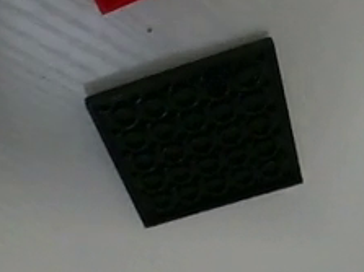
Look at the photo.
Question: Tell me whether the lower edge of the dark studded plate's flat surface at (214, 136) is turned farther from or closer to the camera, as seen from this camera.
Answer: farther

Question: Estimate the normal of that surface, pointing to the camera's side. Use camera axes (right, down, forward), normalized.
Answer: x=0.13, y=0.59, z=-0.79

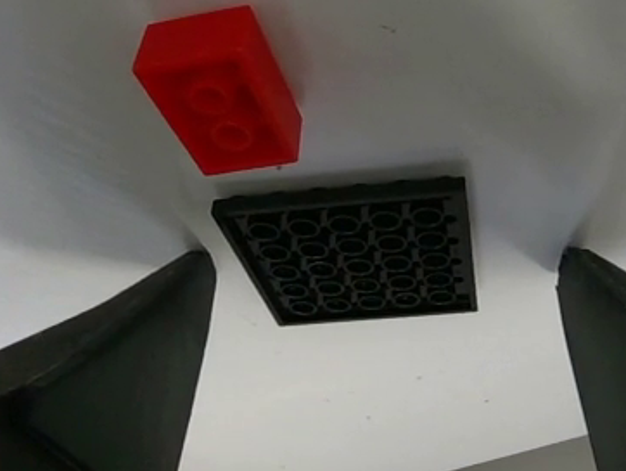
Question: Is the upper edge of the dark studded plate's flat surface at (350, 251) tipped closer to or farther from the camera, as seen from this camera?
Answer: closer

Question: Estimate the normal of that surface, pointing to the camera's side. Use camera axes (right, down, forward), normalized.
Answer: x=-0.08, y=0.84, z=-0.54

